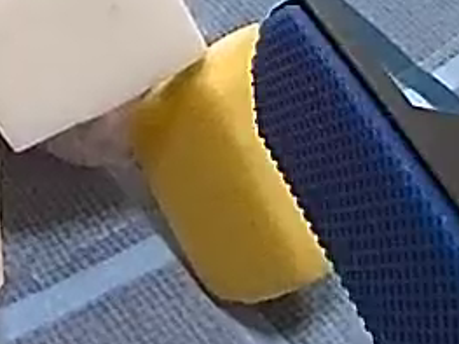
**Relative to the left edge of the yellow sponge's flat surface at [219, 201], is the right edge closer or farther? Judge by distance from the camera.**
Closer

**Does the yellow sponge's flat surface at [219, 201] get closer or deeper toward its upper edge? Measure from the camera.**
Closer

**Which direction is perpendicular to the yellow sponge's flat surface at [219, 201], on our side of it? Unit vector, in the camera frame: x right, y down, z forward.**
x=-0.66, y=0.43, z=-0.61

